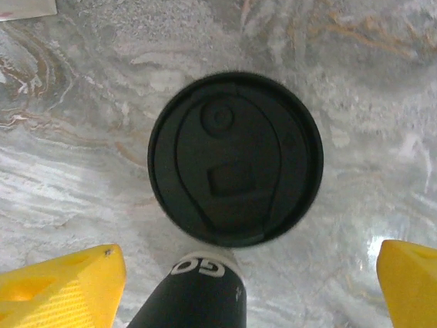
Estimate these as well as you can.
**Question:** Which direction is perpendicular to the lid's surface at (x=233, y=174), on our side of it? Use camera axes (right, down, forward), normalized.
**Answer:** (-0.07, 0.13, -0.99)

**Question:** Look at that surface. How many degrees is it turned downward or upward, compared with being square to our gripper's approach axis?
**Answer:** Up by 22 deg

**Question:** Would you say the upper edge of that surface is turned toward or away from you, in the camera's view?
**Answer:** Toward

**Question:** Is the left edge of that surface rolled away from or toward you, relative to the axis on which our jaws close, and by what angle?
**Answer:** Toward by 2 deg

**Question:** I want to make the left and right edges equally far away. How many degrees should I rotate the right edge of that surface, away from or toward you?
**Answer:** Turn it away from me by 1 deg

